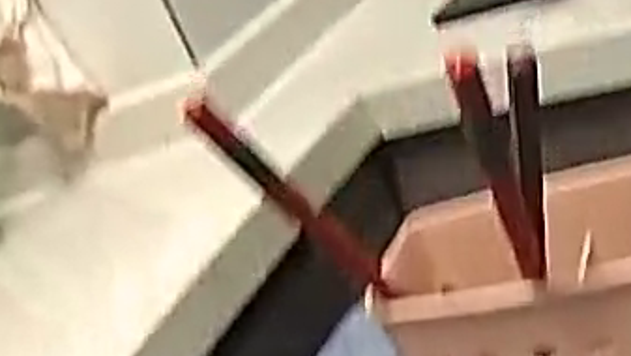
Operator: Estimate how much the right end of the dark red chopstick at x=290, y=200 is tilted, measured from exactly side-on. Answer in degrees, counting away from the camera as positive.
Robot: 37
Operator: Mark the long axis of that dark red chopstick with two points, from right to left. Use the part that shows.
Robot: x=394, y=297 and x=188, y=103
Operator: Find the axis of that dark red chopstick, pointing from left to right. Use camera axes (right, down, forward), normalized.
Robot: [0.58, 0.56, 0.59]
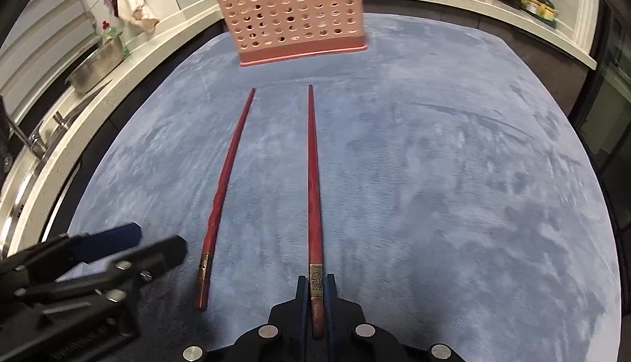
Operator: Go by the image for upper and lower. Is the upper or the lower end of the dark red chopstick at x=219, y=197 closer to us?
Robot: The lower end
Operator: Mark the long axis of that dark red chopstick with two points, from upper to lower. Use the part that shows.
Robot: x=253, y=88 and x=200, y=310
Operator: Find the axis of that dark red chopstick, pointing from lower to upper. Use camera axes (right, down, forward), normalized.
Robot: [0.01, -0.80, 0.60]
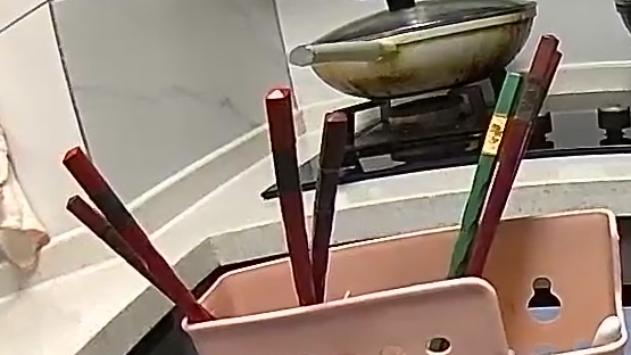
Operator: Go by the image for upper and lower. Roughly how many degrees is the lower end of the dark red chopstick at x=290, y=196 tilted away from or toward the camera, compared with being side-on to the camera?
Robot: Away from the camera by 39 degrees
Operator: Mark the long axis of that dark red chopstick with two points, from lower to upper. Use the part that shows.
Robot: x=308, y=305 and x=276, y=87
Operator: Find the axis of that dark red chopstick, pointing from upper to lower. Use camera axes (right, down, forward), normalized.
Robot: [0.11, 0.80, 0.60]
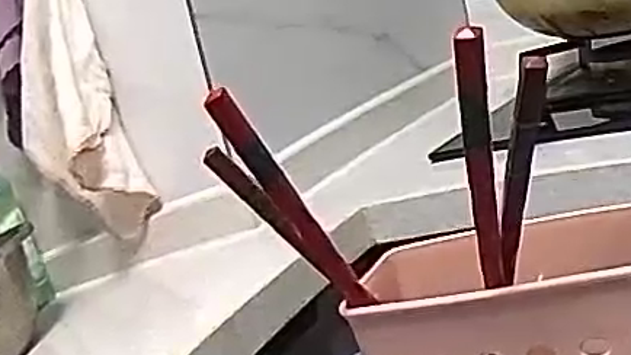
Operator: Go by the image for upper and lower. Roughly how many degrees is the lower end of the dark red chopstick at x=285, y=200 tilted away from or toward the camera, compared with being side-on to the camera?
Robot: Away from the camera by 26 degrees
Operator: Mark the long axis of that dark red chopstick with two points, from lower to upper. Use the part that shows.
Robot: x=364, y=311 and x=210, y=90
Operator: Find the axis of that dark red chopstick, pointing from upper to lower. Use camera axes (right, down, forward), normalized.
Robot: [0.52, 0.74, 0.42]
